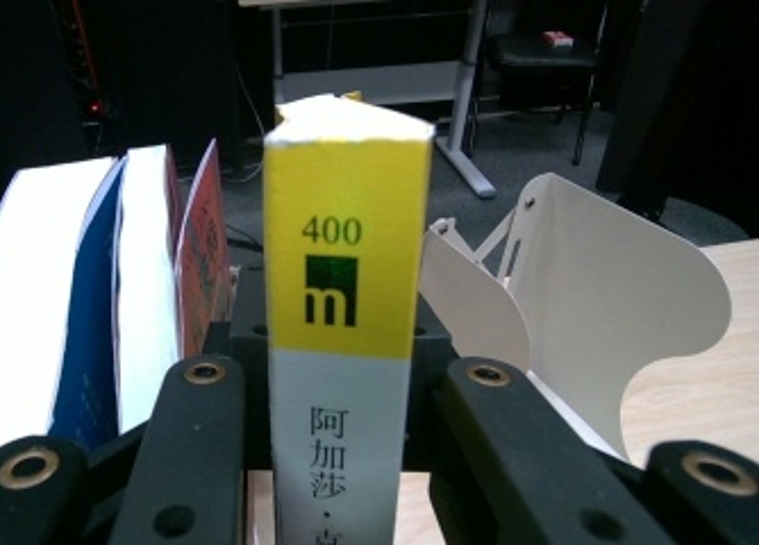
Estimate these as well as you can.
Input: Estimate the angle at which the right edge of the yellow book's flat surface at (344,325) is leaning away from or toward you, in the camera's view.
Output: Away from me by 1°.
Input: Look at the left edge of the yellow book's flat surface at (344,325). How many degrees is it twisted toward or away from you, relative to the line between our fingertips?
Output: Away from me by 7°.
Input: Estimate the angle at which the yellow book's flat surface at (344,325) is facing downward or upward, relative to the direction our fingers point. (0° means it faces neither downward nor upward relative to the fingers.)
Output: Downward by 4°.
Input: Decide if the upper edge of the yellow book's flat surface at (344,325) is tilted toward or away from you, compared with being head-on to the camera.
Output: Toward me.
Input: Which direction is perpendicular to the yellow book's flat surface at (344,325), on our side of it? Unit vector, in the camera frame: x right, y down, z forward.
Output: (0.08, 0.37, -0.93)
